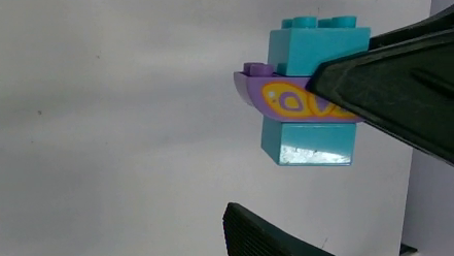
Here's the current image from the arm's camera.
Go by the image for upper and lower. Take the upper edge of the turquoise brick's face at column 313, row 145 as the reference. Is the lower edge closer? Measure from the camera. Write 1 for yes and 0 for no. 0
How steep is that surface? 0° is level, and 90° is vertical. 31°.
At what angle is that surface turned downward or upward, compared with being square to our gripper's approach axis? 34° up.
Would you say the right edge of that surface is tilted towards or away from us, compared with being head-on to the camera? Away.
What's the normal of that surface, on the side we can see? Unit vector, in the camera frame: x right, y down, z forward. x=0.24, y=0.21, z=-0.95
